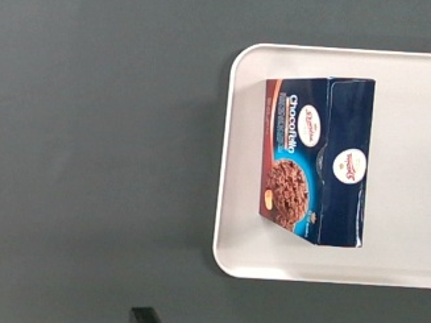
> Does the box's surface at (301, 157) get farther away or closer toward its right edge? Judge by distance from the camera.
closer
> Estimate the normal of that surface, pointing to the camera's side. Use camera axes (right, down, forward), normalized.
[-0.93, 0.00, -0.36]
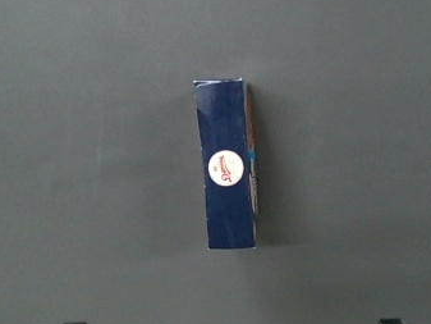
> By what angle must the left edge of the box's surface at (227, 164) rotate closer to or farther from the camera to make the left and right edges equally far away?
turn it 3 degrees closer to the camera
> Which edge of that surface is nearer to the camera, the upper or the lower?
the upper edge
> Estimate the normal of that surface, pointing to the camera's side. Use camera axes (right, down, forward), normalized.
[-0.07, 0.14, -0.99]
